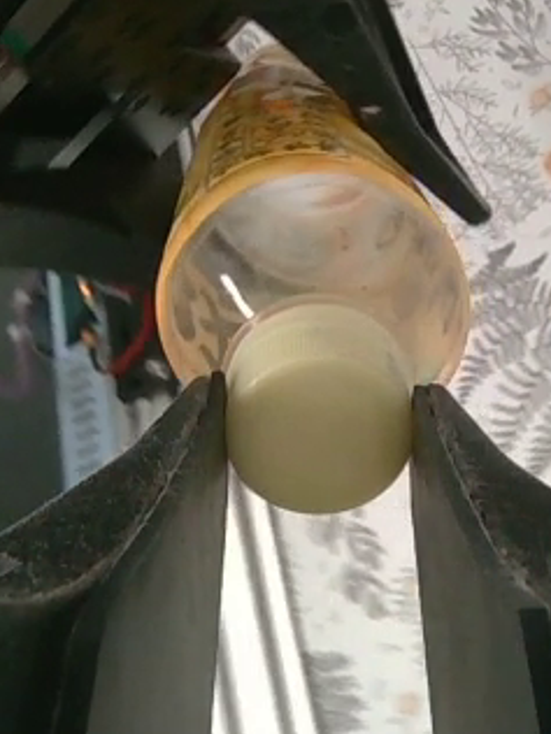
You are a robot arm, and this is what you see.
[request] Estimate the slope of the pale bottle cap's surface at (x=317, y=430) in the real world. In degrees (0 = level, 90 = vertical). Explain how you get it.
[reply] Normal (right, down, forward): [-0.02, 0.42, -0.91]
Up: [-0.51, -0.30, -0.80]
Result: 52 deg
